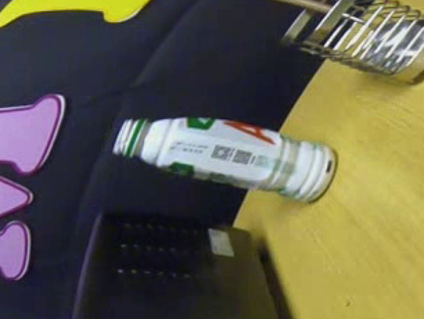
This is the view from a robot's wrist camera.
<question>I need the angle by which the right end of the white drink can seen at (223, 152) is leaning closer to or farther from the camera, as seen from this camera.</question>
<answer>8° farther from the camera</answer>
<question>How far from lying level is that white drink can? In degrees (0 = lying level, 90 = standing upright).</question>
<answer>86°</answer>
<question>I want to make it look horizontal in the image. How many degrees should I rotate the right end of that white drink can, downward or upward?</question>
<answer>turn it 10° upward</answer>
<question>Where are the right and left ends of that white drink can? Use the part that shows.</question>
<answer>(332, 177) and (115, 138)</answer>
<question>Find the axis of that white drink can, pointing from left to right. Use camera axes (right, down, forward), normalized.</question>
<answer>[0.96, 0.26, 0.11]</answer>
